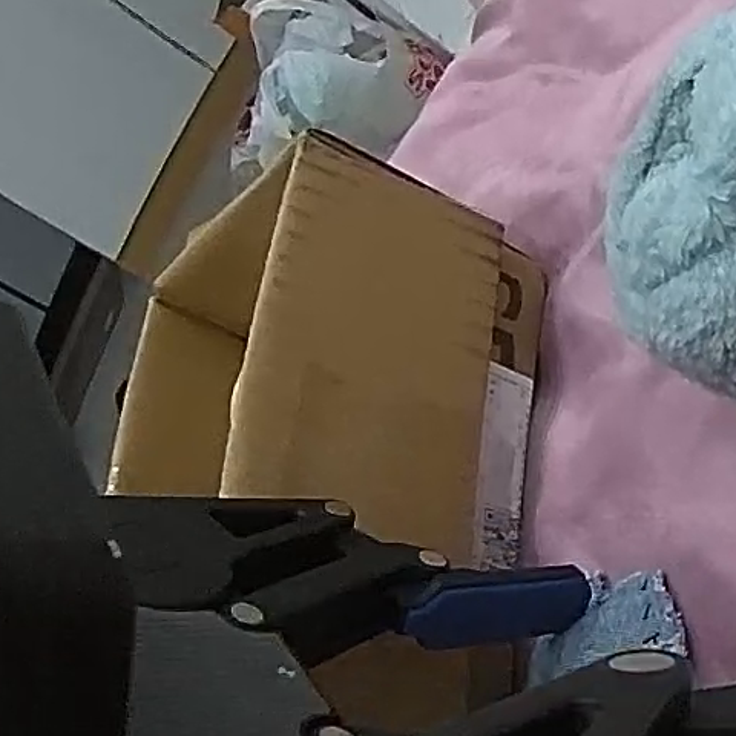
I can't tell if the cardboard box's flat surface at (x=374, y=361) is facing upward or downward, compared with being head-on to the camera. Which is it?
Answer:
up
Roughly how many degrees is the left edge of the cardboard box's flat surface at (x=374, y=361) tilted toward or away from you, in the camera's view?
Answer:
toward by 22 degrees
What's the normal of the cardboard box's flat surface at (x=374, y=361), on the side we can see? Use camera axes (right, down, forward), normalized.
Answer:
[0.35, -0.30, -0.89]
